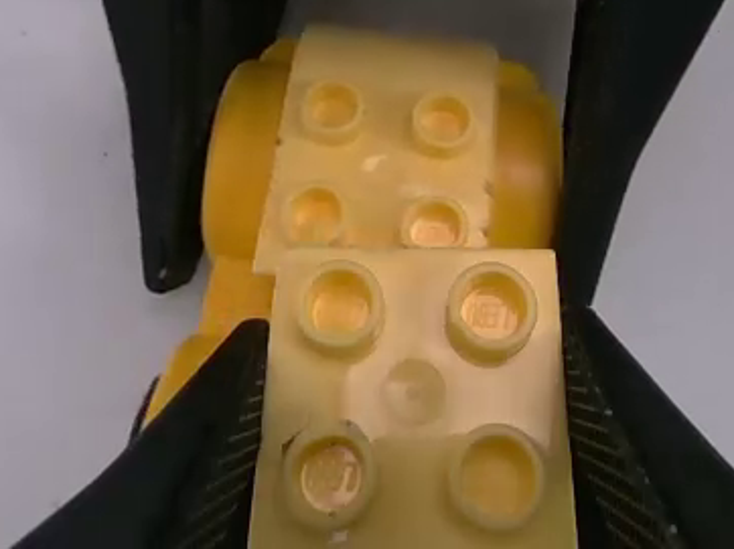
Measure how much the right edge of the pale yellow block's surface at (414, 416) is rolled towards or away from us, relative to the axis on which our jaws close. towards us by 1 degree
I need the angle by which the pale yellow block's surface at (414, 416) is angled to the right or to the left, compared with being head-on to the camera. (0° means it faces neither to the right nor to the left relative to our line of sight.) to the left by 1 degree
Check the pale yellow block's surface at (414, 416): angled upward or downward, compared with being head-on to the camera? upward
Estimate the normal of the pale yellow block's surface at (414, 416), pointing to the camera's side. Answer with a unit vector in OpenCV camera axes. (-0.07, -0.30, -0.95)
